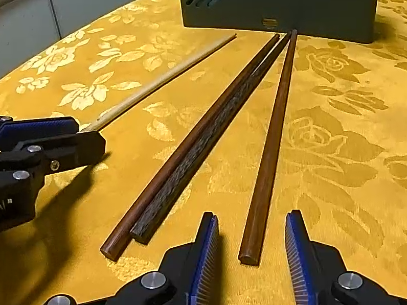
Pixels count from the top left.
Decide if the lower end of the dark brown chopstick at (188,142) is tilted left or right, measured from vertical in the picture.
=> Left
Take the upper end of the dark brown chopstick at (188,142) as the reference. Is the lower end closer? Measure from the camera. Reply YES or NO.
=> YES
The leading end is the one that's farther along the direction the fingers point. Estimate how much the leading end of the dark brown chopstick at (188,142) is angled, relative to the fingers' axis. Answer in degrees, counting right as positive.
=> 22
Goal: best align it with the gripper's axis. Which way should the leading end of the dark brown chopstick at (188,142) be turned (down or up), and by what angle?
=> Turn it 26 degrees down
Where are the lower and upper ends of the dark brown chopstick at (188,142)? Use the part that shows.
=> (103,254) and (279,34)
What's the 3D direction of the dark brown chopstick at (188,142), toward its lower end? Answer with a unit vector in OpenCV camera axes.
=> (-0.45, 0.62, -0.64)
